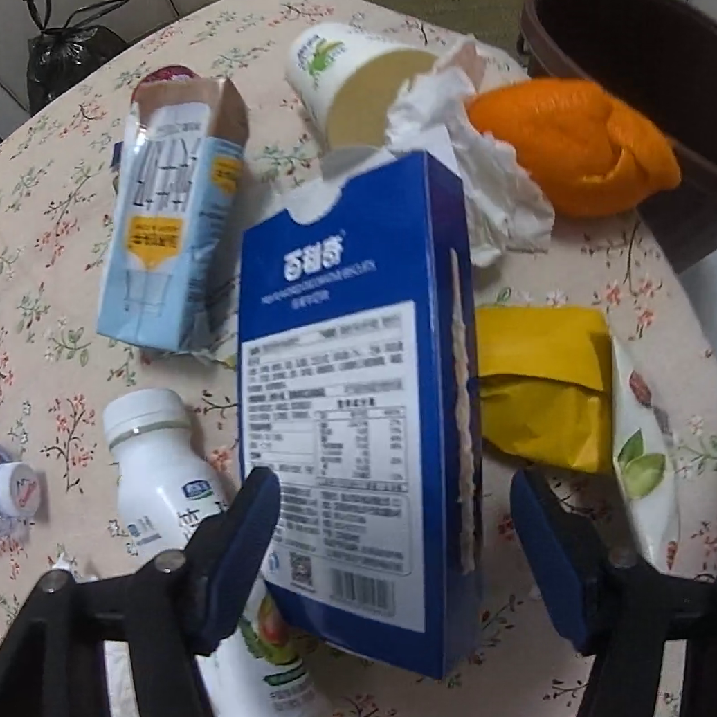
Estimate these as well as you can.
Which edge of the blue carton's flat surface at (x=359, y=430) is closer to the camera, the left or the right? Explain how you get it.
Normal (right, down, forward): (-0.63, -0.11, -0.77)
Result: Right
